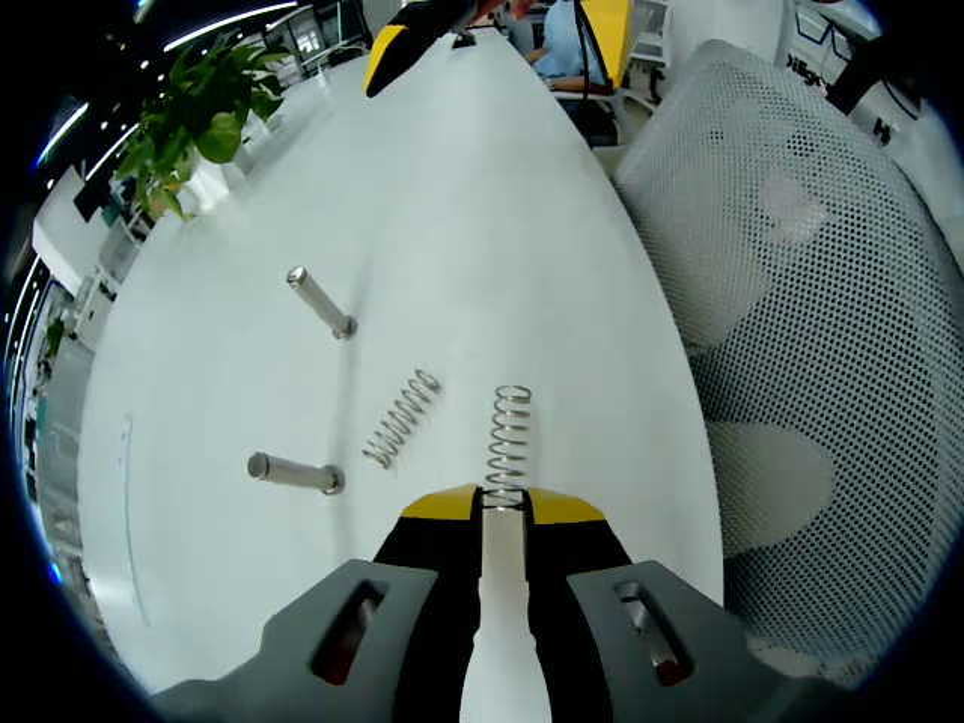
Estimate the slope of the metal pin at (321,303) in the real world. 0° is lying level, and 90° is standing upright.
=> 86 degrees
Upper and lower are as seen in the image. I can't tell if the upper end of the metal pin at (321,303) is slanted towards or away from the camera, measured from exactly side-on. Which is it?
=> Towards the camera
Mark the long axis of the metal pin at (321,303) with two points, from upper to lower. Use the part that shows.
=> (291,270) and (351,336)
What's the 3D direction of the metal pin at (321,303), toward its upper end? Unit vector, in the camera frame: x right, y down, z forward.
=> x=-0.09, y=-0.37, z=-0.92
